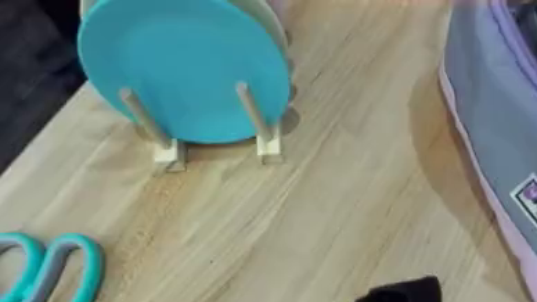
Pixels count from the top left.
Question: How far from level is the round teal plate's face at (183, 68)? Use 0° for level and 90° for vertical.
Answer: 79°.

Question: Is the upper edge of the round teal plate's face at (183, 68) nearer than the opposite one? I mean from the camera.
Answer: Yes.

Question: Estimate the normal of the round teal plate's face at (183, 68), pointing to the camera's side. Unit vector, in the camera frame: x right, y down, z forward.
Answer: [-0.04, 0.75, -0.67]

